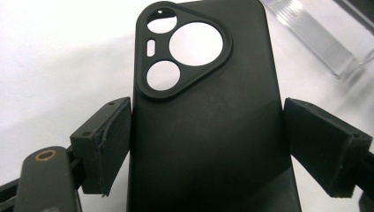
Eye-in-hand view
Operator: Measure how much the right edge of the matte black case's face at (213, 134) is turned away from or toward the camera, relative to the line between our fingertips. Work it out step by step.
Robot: Normal (right, down, forward): [-0.05, -0.25, -0.97]
Line between the fingertips: [1.00, 0.00, 0.00]
Result: toward by 3°
